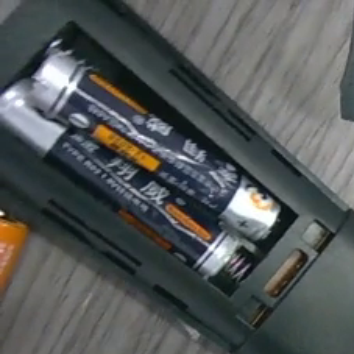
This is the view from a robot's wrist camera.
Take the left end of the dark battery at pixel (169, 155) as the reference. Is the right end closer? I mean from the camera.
yes

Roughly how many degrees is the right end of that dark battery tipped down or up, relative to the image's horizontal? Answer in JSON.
{"direction": "down", "degrees": 33}

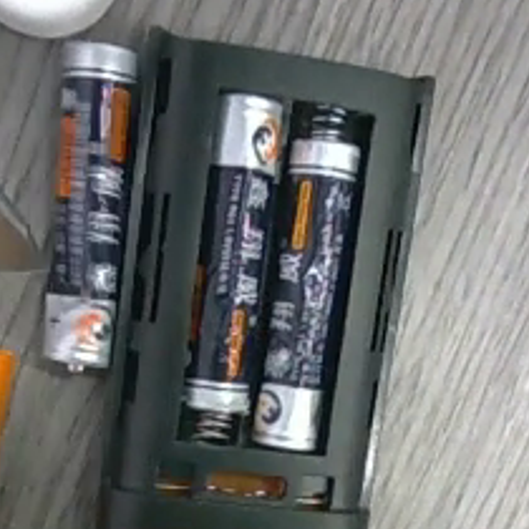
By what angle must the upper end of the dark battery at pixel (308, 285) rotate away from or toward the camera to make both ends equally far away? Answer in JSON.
{"turn": "toward", "degrees": 4}

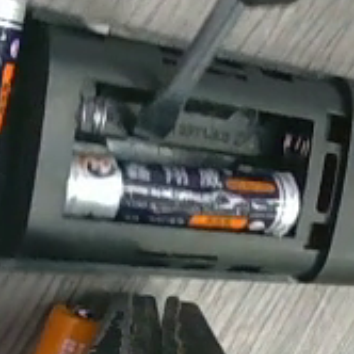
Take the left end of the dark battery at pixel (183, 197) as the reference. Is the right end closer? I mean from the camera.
no

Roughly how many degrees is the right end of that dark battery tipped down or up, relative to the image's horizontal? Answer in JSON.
{"direction": "down", "degrees": 5}

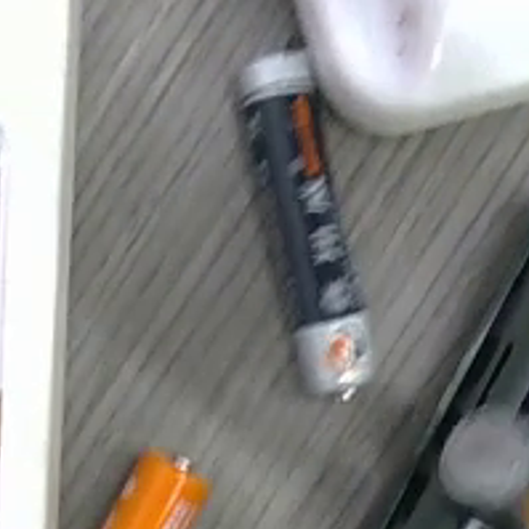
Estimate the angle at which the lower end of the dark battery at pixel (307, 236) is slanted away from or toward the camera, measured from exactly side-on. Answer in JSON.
{"direction": "toward", "degrees": 7}

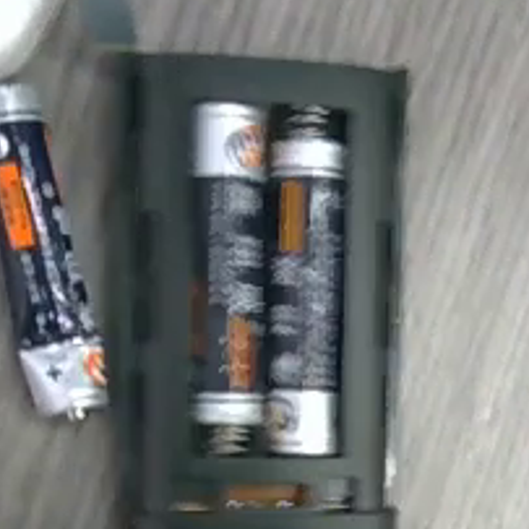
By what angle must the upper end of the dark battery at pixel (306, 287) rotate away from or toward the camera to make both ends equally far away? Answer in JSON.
{"turn": "toward", "degrees": 6}

